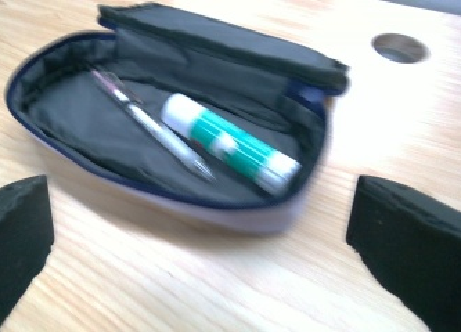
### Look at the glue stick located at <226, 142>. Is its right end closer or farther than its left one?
Closer

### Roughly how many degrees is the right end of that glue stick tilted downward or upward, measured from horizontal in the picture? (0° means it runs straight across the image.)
31 degrees down

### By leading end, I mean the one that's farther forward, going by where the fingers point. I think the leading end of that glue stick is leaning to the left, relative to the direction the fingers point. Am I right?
Yes

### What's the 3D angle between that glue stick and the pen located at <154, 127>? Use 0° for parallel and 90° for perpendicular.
10 degrees

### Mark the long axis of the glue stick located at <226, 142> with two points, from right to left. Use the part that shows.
<290, 181> and <164, 104>

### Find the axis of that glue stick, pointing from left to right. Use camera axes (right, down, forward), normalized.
(0.80, 0.53, -0.28)

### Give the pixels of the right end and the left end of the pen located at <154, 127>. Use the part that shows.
<213, 180> and <90, 71>

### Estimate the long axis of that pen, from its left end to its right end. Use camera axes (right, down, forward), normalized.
(0.70, 0.59, -0.40)

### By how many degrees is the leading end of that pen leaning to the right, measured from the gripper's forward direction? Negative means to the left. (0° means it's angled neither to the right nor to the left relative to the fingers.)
-42

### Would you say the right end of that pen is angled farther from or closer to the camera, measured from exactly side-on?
Closer

